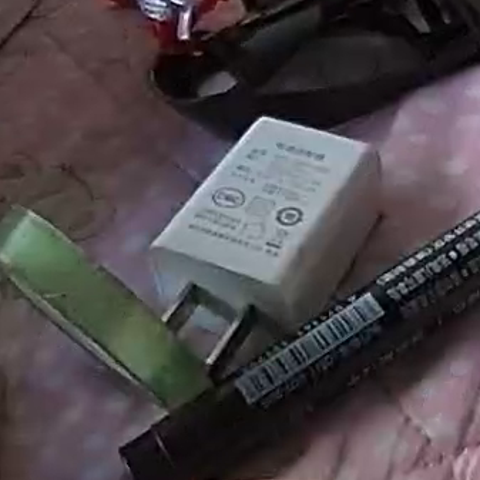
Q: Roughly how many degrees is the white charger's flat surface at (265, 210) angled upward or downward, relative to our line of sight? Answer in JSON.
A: {"direction": "up", "degrees": 45}
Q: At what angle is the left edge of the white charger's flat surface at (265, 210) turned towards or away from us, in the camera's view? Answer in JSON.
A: {"direction": "away", "degrees": 8}
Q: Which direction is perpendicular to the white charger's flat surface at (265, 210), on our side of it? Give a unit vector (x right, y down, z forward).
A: x=-0.12, y=-0.68, z=-0.72
